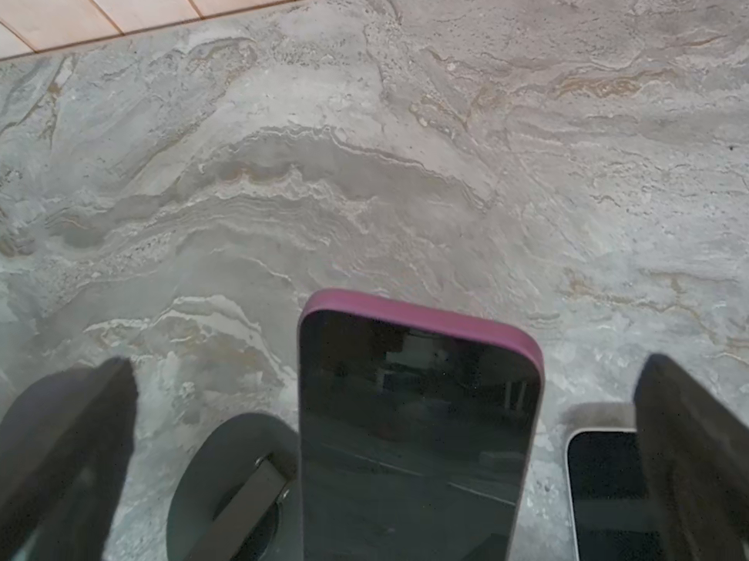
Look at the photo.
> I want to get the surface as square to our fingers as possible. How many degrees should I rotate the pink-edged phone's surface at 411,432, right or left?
turn it right by 13°
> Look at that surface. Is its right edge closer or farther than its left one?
closer
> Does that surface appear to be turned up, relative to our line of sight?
no
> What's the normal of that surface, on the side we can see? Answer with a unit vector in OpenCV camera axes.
x=-0.23, y=0.64, z=-0.74
